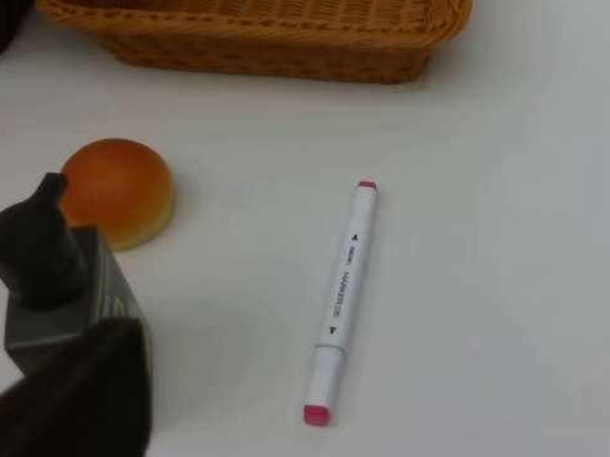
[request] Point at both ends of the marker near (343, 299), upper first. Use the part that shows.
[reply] (370, 182) and (314, 425)
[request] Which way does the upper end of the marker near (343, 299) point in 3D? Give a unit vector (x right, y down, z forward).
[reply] [0.22, -0.76, 0.61]
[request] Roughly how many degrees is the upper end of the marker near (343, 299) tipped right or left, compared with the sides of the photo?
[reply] right by 13°
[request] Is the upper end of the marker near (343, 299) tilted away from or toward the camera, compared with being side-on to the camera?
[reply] away
